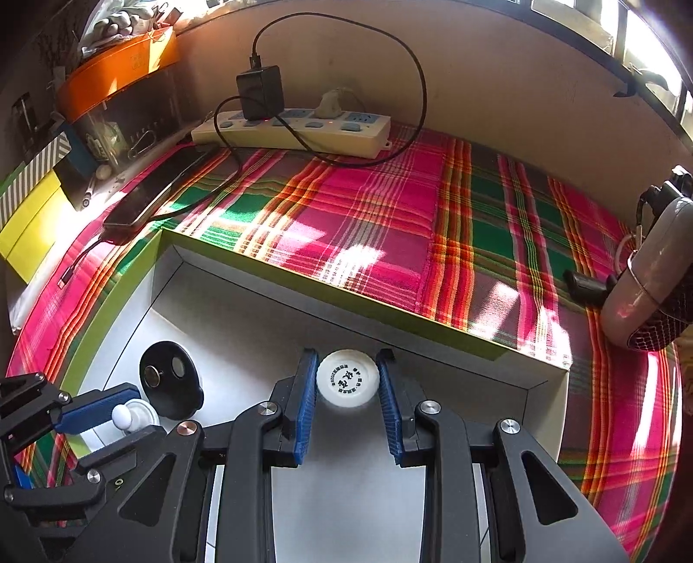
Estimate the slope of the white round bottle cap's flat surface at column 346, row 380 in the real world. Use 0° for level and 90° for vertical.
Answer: 5°
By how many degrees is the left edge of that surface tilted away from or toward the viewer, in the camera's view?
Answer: 1° away
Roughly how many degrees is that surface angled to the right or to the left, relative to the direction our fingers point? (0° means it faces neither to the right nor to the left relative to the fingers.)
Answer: 3° left
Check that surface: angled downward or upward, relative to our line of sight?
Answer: Up
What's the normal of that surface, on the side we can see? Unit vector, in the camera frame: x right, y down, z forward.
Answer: x=-0.02, y=-0.52, z=-0.85
